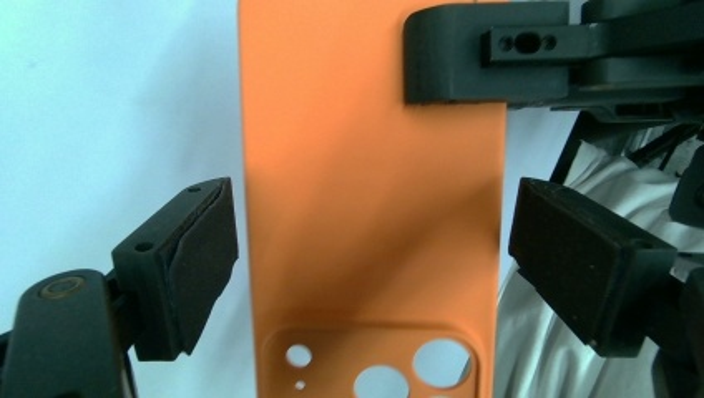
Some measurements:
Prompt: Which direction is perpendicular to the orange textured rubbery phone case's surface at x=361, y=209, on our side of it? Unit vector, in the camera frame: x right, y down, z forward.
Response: [-0.04, 0.11, -0.99]

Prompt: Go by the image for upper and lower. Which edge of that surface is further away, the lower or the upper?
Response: the lower edge

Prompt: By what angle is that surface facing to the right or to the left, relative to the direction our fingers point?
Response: 2° to the left

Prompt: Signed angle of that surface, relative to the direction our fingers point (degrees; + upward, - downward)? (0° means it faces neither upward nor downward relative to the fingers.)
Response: 12

